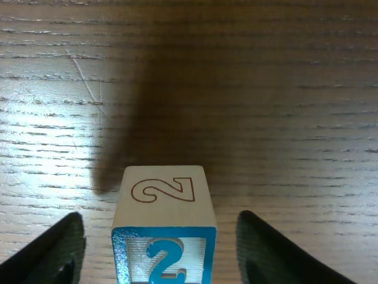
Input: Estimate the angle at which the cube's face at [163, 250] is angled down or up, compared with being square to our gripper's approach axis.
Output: down by 4 degrees
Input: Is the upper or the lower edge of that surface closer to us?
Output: upper
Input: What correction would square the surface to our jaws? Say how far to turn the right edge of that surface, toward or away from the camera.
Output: 0 degrees
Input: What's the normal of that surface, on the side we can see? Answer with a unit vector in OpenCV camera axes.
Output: (0.09, 0.49, -0.87)
